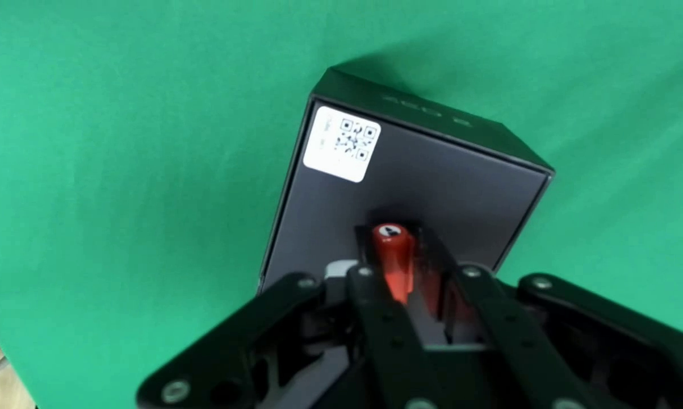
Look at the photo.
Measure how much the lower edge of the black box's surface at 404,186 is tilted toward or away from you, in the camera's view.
Away by 23 degrees.

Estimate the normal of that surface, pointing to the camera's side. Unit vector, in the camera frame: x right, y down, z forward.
x=-0.06, y=0.42, z=-0.90

